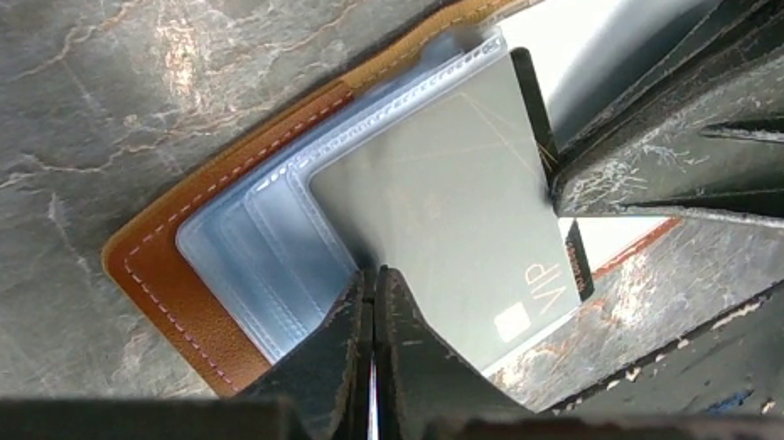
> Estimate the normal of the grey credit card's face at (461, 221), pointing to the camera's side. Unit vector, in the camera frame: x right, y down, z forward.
(0.44, 0.42, -0.79)
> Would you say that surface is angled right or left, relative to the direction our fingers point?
right
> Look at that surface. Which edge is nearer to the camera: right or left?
left
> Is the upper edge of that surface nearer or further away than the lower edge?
nearer
